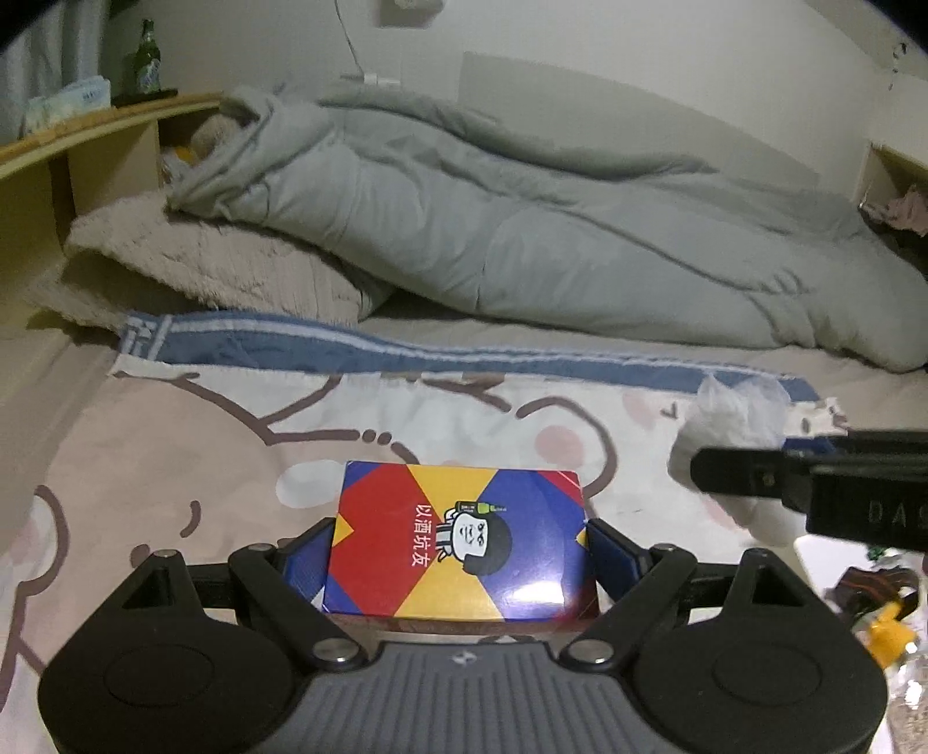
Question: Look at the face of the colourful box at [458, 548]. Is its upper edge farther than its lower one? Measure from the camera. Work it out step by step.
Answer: Normal (right, down, forward): x=0.04, y=-0.74, z=-0.67
Result: Yes

